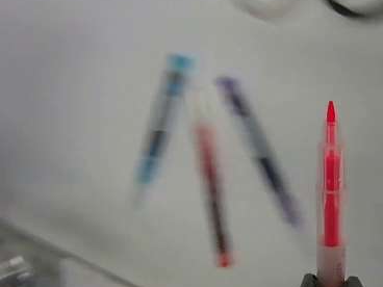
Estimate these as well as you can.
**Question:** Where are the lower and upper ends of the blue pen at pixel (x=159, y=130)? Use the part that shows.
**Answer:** (x=137, y=203) and (x=183, y=55)

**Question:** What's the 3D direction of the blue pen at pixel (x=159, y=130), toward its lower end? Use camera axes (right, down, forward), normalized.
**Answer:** (-0.31, 0.83, 0.47)

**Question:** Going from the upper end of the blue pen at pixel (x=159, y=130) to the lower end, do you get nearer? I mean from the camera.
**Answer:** no

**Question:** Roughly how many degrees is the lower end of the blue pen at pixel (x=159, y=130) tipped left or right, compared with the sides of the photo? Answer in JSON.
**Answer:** {"direction": "left", "degrees": 17}

